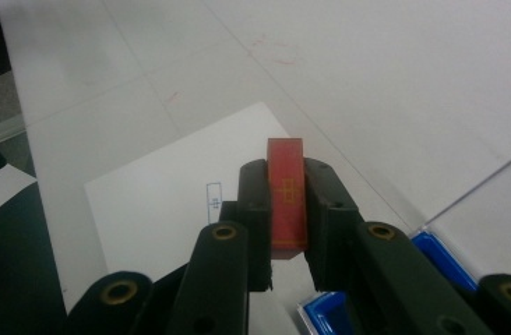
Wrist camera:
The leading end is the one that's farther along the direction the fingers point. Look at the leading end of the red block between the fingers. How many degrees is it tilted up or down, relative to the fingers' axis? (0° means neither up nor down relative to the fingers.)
up by 45 degrees
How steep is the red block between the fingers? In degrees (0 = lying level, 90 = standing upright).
4 degrees
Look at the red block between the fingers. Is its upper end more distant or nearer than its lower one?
more distant
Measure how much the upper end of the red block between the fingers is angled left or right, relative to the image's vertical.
left by 3 degrees
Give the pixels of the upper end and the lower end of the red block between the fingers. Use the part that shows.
(285, 138) and (291, 258)
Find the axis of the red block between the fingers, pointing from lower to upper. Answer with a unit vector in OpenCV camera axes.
[0.00, -0.89, 0.45]
